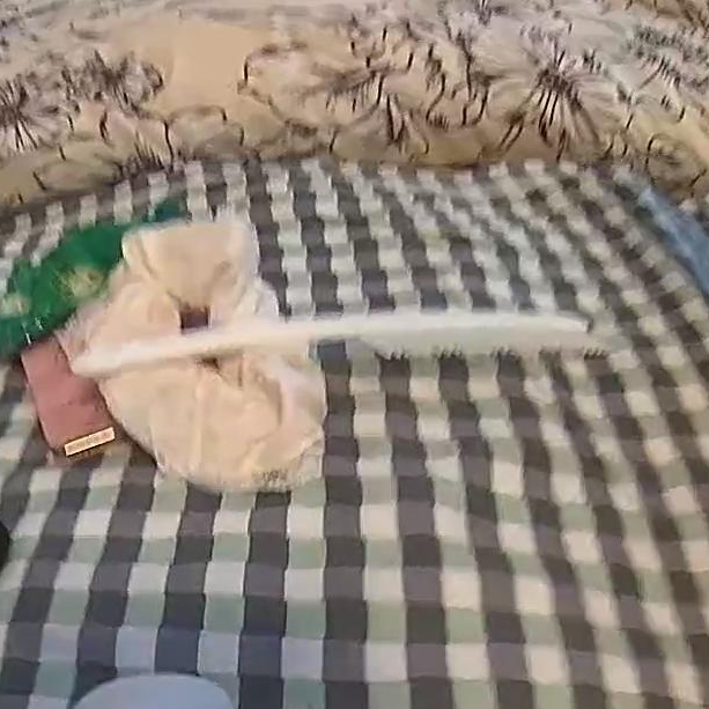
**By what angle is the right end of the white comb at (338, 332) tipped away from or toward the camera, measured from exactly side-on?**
Away by 26°

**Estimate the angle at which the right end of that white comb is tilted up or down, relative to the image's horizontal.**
Up by 2°

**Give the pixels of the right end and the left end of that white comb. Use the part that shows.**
(605, 340) and (71, 363)

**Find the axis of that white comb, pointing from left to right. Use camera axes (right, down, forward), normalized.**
[0.92, -0.07, 0.40]

